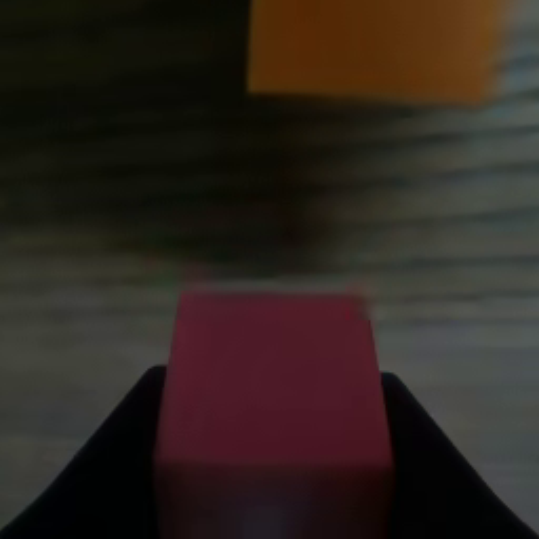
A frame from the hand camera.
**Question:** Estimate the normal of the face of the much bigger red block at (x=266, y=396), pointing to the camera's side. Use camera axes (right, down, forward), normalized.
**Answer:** [0.05, -0.78, -0.62]

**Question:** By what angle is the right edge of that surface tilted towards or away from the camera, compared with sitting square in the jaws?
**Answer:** Away from the camera by 4°.

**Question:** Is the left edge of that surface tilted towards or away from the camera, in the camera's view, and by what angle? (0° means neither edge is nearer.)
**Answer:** Towards the camera by 4°.

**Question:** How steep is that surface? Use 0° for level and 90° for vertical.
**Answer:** 88°.

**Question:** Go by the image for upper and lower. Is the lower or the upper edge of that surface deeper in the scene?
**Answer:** The upper edge.

